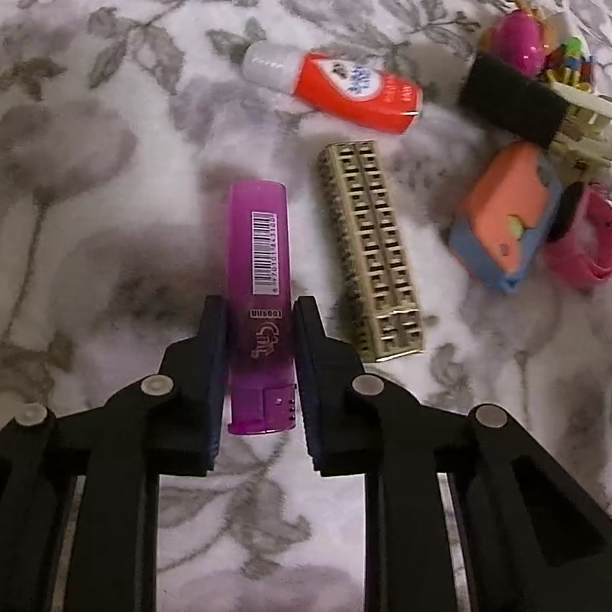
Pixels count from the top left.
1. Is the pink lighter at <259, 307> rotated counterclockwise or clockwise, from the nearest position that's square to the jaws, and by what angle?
0 degrees
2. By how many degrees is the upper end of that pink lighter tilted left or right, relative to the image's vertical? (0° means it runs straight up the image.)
0 degrees
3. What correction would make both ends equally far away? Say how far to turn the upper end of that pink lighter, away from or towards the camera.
turn it towards the camera by 4 degrees
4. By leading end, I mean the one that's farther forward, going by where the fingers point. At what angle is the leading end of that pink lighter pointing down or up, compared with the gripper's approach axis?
up by 56 degrees
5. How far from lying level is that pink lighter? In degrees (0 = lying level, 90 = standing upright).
4 degrees
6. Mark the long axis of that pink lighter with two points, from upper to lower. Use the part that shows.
<259, 180> and <260, 434>
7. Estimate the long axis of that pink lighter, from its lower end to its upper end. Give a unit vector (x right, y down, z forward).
[-0.02, -1.00, 0.07]
